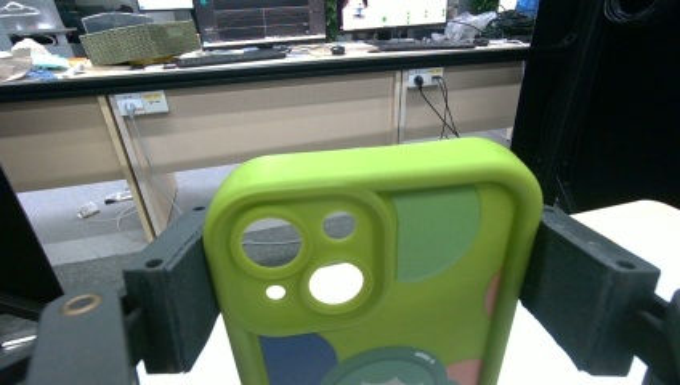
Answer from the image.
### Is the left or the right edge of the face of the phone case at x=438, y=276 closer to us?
left

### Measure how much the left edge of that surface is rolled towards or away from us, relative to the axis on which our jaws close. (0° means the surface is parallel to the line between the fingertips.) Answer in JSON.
{"direction": "towards", "degrees": 5}

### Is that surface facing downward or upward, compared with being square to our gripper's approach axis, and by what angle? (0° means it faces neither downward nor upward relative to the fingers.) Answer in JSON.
{"direction": "down", "degrees": 4}

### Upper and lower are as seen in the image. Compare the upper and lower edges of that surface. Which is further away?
lower

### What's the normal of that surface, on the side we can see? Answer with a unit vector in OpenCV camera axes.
[0.09, 0.37, -0.93]

